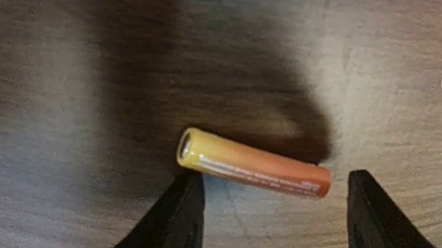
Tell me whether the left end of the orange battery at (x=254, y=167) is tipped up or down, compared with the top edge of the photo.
Up
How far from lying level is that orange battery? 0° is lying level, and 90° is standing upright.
7 deg
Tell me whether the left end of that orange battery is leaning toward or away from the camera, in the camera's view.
Toward
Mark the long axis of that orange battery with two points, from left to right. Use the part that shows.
(x=179, y=143) and (x=330, y=186)
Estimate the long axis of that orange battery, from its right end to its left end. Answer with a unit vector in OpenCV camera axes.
x=-0.93, y=-0.32, z=-0.18
